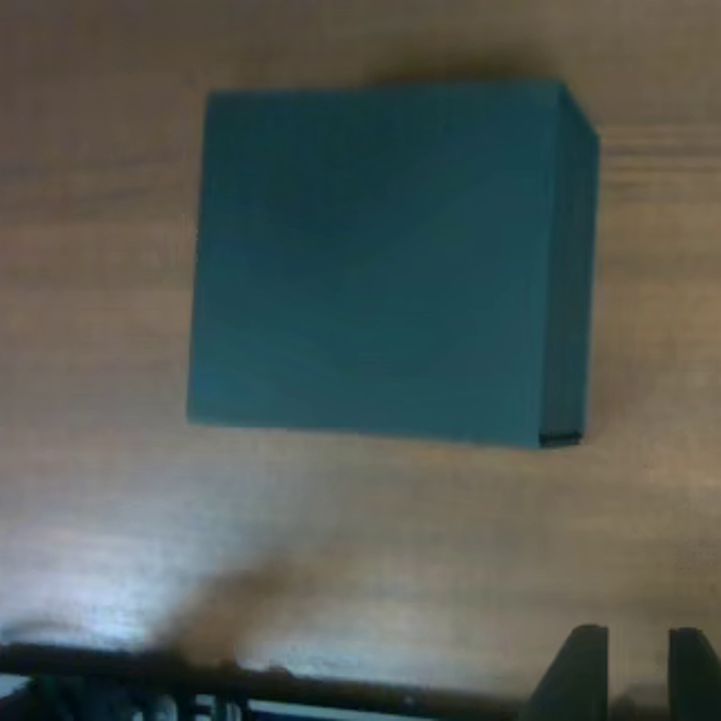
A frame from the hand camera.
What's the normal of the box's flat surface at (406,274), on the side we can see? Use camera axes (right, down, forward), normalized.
x=-0.53, y=-0.07, z=-0.85
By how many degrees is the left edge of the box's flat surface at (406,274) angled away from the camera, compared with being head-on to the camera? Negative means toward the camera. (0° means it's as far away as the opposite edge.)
29
